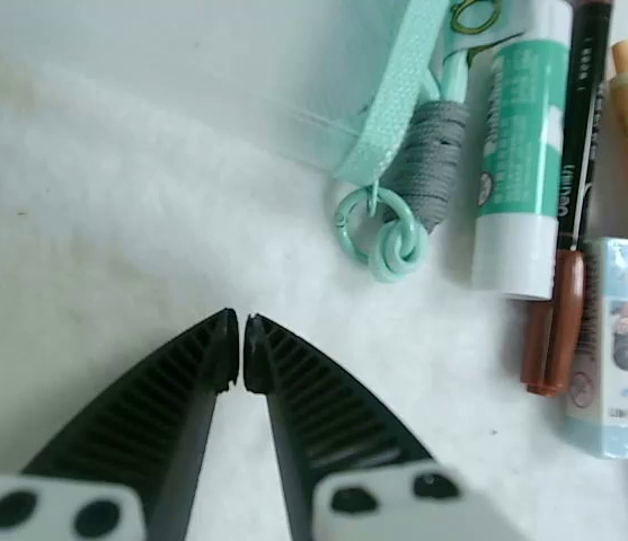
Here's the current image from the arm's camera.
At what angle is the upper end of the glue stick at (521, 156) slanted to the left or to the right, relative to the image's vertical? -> Right by 6°.
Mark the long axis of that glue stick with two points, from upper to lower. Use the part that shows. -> (537, 0) and (506, 296)
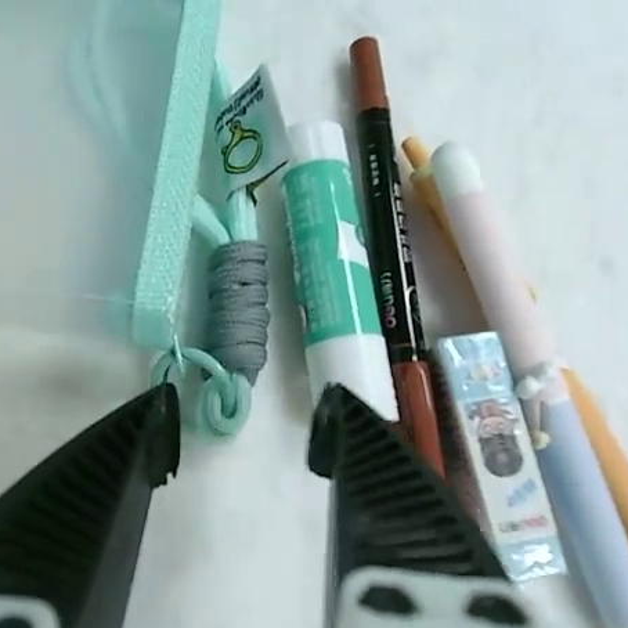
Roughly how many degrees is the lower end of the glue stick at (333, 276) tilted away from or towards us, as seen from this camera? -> Towards by 16°.
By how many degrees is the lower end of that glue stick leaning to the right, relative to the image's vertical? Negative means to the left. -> 10
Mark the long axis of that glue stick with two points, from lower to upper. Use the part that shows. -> (359, 425) and (306, 122)
